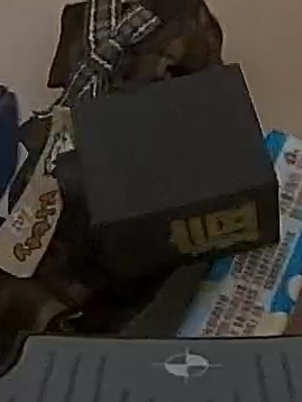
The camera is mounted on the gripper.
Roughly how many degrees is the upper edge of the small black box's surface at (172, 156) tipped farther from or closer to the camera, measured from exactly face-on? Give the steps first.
Normal (right, down, forward): x=-0.13, y=-0.37, z=-0.92
Result: Farther from the camera by 25 degrees
